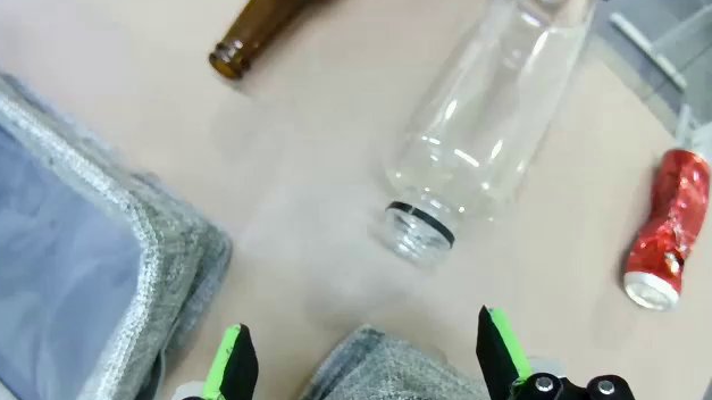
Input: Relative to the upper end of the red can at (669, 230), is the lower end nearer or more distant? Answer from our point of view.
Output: Nearer
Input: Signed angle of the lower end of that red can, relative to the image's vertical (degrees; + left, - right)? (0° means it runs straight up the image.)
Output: 19
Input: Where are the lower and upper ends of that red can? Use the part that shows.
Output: (640, 305) and (692, 151)
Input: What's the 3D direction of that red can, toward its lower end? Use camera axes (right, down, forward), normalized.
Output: [-0.54, 0.82, -0.17]
